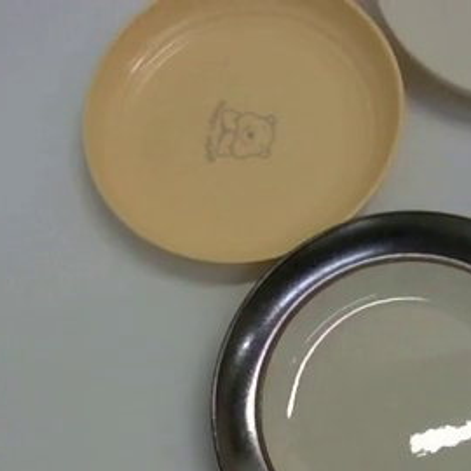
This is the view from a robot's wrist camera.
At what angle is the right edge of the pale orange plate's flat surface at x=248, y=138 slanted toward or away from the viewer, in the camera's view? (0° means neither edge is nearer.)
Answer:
toward by 8°
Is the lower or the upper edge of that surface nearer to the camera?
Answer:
lower
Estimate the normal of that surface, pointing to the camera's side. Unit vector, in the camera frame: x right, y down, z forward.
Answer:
[-0.14, -0.41, -0.90]
